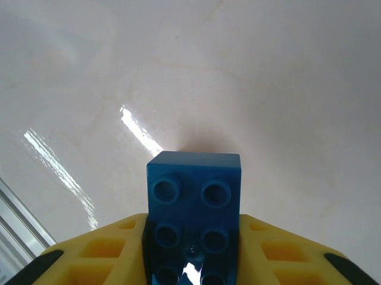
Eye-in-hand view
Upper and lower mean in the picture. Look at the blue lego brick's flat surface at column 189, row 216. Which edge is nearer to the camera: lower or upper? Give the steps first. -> Normal (right, down, forward): x=-0.12, y=0.14, z=-0.98
Result: upper
